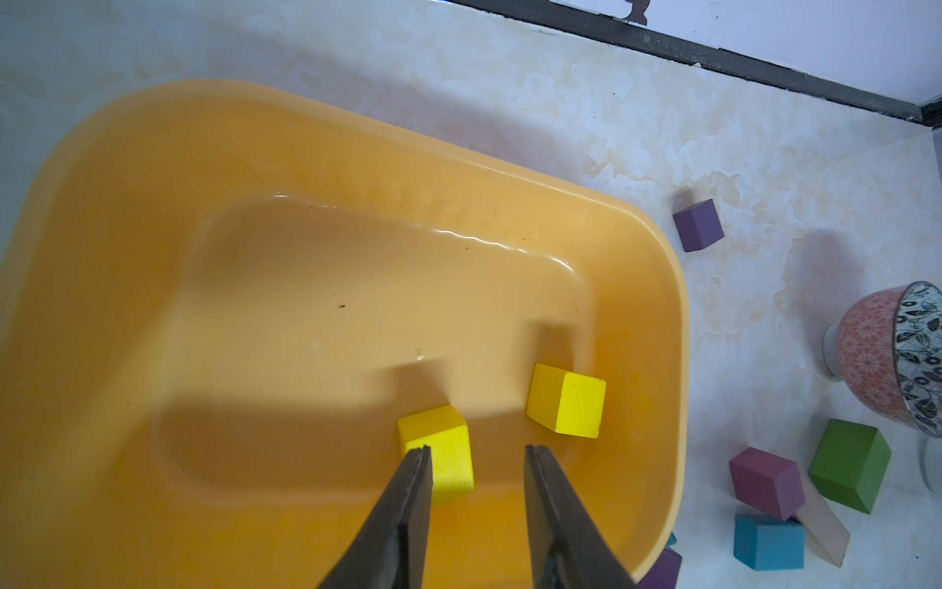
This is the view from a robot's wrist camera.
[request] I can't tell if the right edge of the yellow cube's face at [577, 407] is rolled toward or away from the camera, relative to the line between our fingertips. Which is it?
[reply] Away.
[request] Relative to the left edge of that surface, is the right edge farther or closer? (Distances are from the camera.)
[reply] Farther.
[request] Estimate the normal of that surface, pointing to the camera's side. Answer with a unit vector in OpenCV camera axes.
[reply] x=0.32, y=-0.03, z=-0.95
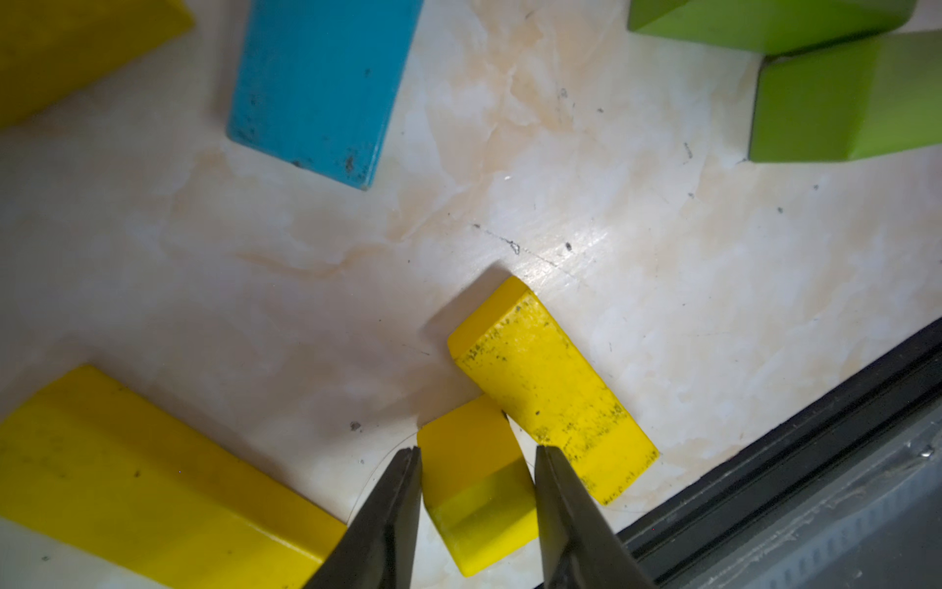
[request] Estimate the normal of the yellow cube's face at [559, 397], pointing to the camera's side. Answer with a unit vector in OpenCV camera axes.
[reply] x=0.24, y=0.31, z=-0.92
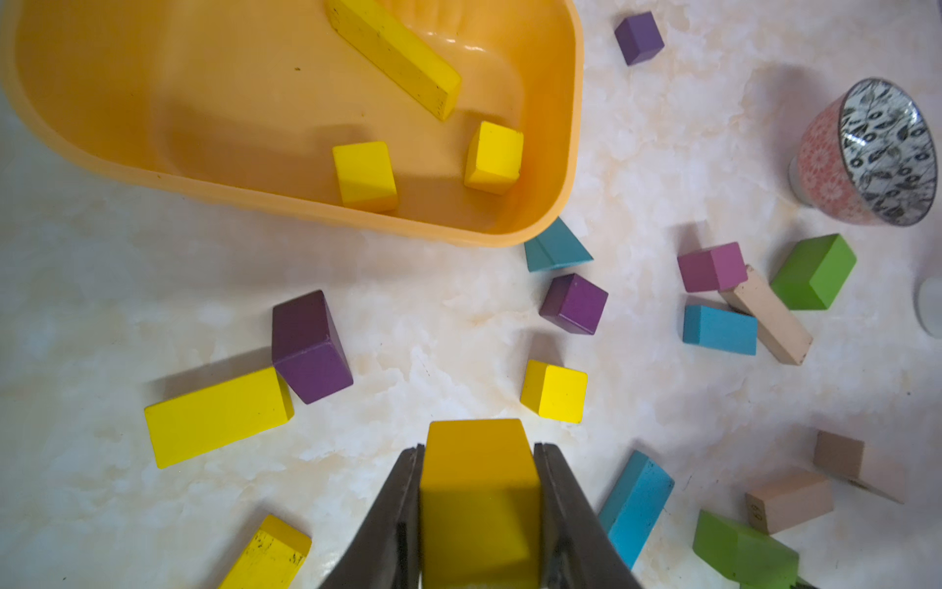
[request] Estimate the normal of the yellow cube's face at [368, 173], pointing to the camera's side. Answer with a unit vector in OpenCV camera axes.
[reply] x=0.26, y=0.06, z=-0.96
